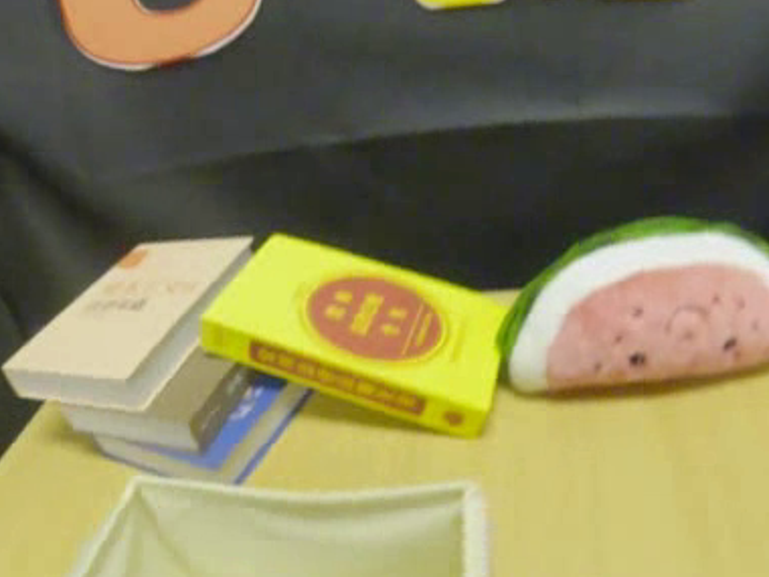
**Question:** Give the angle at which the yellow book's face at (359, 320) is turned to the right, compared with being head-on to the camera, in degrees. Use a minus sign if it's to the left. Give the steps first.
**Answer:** Normal (right, down, forward): (0.18, -0.75, -0.64)
Result: 13

